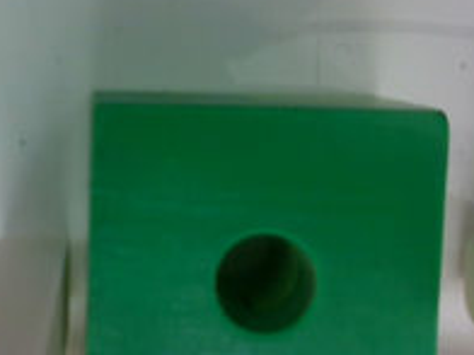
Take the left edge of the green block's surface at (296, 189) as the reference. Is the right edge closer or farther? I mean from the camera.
Farther

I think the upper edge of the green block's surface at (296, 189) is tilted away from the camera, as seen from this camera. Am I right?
No

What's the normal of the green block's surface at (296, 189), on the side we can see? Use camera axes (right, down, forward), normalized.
(0.18, 0.22, -0.96)

